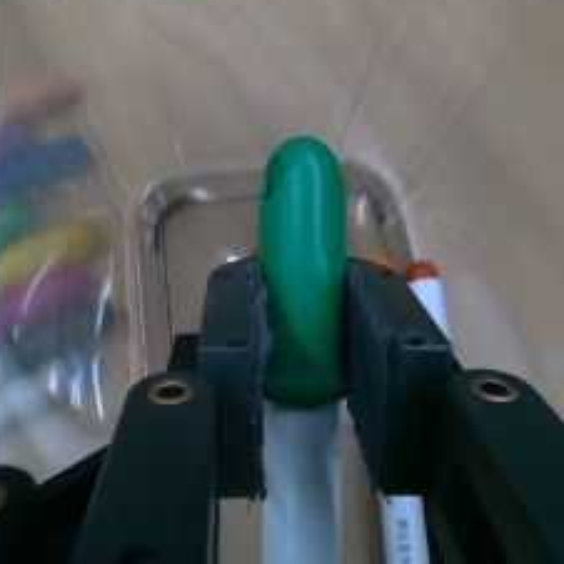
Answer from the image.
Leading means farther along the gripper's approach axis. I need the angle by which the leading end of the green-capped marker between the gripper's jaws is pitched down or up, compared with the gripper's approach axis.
Up by 59 deg
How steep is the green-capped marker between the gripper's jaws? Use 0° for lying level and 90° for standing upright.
5 deg
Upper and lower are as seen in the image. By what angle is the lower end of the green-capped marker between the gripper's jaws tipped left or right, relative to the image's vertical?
Right by 1 deg
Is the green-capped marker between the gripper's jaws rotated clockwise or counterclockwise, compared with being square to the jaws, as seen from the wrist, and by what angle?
0 deg
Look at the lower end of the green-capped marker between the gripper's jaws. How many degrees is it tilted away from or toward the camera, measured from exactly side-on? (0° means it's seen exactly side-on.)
Toward by 13 deg
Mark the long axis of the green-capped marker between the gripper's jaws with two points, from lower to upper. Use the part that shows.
<308, 405> and <304, 138>
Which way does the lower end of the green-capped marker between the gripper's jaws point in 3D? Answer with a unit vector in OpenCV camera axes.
(0.01, 0.98, -0.20)
